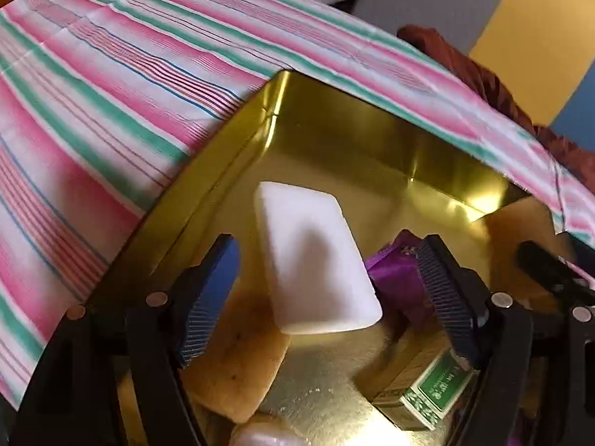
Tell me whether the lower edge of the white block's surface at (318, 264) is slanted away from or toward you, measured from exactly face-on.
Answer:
toward me
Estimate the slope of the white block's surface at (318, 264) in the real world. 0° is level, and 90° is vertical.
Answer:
17°
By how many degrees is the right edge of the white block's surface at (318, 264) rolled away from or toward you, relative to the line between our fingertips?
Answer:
away from me by 27°
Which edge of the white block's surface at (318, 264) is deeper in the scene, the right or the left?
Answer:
the right edge
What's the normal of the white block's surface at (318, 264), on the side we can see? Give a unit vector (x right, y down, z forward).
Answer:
x=0.41, y=-0.57, z=-0.71
